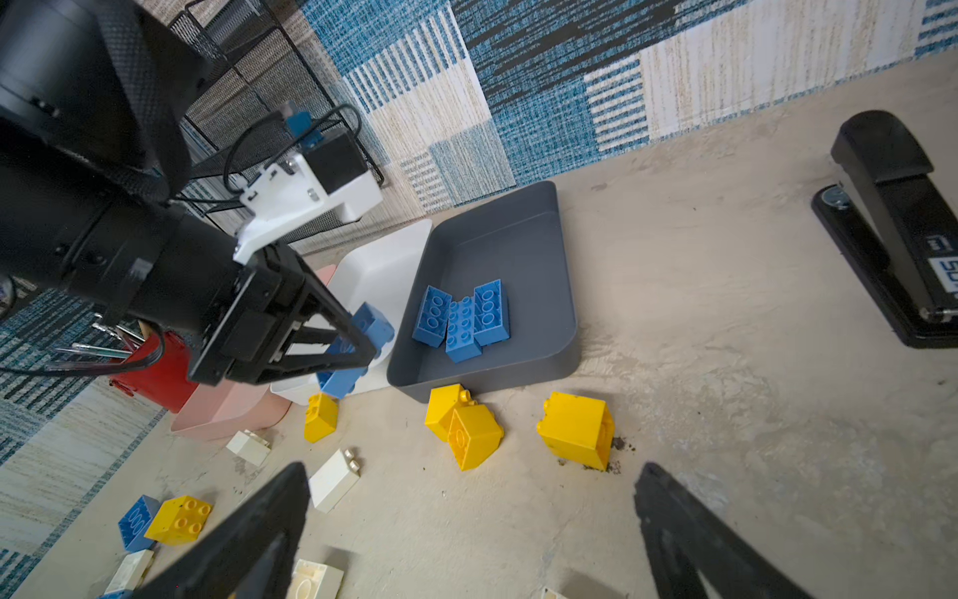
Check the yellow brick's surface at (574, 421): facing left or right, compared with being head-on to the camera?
Left.
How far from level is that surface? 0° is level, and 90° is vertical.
1°.
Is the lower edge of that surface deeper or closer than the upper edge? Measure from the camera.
Closer.
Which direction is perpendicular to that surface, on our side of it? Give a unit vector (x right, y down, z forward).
(-0.43, -0.67, -0.60)
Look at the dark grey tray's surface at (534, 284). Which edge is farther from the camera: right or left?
Left.
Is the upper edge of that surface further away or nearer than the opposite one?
Further away.
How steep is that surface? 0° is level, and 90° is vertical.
0°.
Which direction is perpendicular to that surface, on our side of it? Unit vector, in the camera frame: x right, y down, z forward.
(-0.42, -0.68, -0.60)
